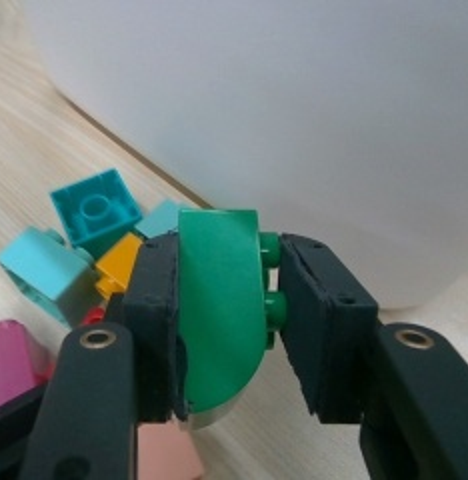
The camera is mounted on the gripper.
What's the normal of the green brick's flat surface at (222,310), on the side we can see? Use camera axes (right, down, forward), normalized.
x=0.09, y=-0.34, z=-0.94

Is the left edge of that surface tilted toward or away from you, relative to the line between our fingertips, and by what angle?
1 deg away from me

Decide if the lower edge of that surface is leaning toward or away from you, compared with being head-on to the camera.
toward me

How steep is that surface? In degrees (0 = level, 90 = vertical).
13 deg

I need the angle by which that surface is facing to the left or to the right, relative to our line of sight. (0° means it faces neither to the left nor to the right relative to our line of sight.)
4 deg to the right

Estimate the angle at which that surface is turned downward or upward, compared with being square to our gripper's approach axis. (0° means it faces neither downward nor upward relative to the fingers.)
38 deg upward

